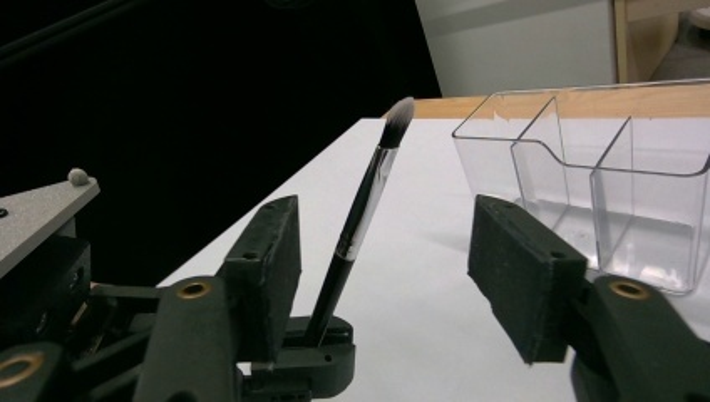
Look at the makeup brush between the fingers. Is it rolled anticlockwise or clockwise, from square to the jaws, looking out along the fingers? clockwise
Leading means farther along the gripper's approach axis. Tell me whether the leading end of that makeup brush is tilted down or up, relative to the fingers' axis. down
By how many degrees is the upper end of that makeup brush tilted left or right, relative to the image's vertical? right by 22 degrees
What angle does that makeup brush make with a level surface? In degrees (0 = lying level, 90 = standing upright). 48 degrees
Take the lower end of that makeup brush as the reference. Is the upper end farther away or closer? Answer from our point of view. closer
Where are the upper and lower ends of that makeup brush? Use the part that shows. (407,96) and (308,347)
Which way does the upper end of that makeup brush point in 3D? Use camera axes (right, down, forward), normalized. (0.30, -0.80, -0.53)
